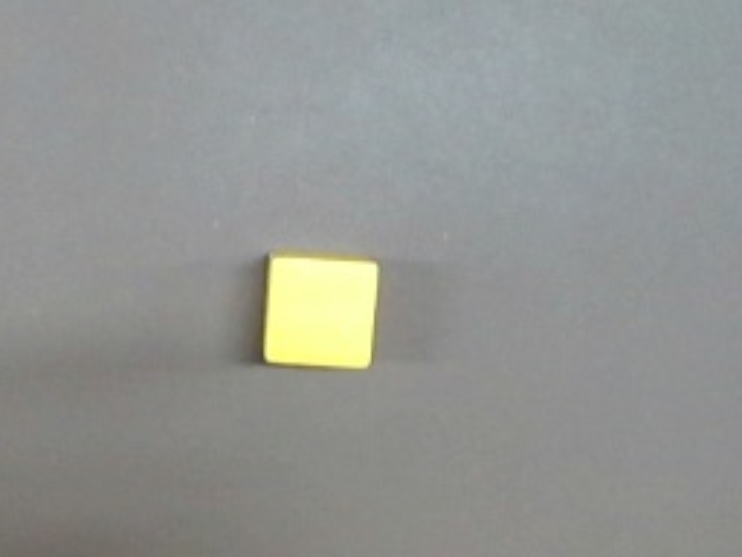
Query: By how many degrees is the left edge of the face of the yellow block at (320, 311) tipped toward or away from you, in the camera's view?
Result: Toward me by 3 degrees.
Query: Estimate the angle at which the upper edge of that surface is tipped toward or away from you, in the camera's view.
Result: Toward me by 6 degrees.
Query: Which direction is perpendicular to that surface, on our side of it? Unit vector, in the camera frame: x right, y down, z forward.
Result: [0.09, 0.07, -0.99]
